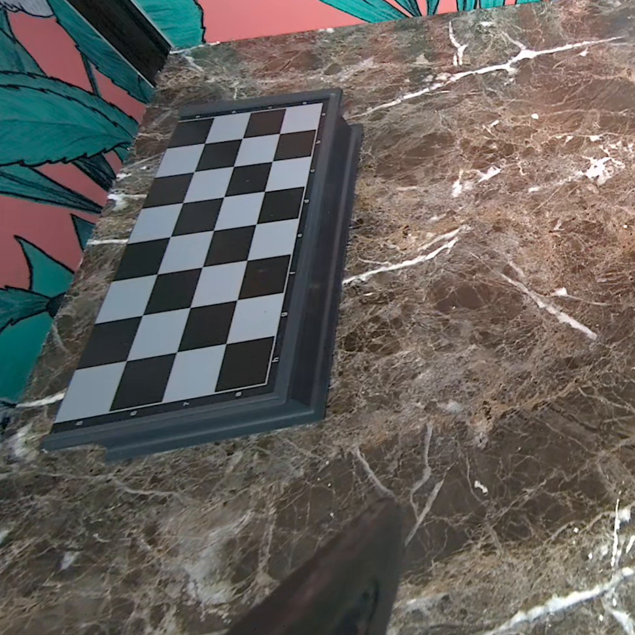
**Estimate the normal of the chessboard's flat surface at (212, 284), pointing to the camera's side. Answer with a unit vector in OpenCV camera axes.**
(-0.49, -0.43, -0.75)

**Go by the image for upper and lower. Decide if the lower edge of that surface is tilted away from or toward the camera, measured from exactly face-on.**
toward

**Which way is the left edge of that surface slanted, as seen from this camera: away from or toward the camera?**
away

